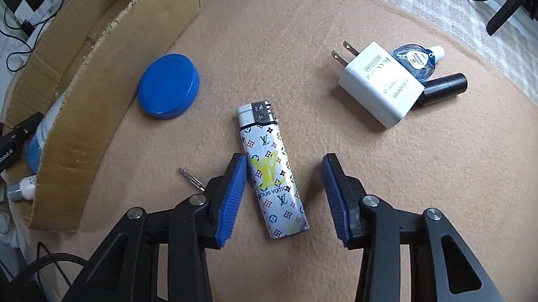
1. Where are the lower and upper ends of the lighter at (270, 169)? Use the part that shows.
(290, 235) and (252, 102)
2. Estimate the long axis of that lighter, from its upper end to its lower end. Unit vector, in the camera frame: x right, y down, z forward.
(0.26, 0.95, -0.17)
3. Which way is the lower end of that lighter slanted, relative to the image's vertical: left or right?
Right
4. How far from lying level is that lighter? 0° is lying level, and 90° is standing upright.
2 degrees
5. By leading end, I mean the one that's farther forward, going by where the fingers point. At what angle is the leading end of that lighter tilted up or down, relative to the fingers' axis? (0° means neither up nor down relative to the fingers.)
Up by 53 degrees
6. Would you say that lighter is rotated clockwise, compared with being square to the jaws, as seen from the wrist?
No
